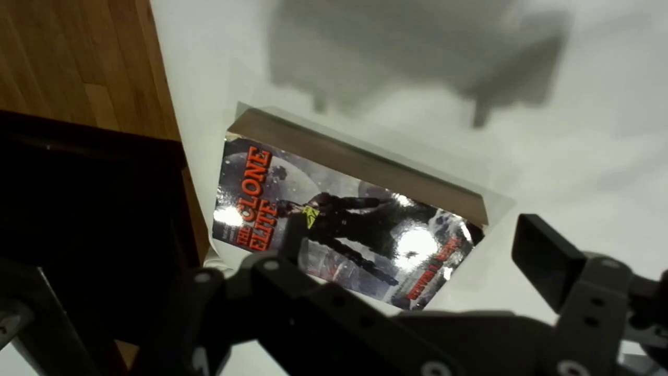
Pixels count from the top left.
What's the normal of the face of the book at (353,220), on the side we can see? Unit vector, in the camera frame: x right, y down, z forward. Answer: [-0.18, 0.53, -0.83]
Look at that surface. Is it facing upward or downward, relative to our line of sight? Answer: downward
